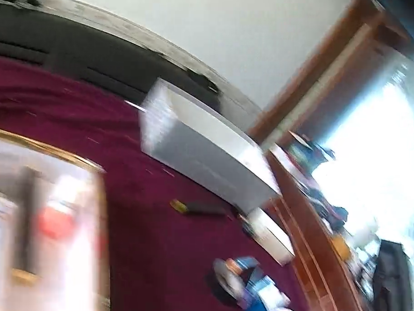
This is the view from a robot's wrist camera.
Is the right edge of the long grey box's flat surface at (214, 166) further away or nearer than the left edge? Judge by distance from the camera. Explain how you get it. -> Normal (right, down, forward): [0.16, 0.59, -0.79]
Result: further away
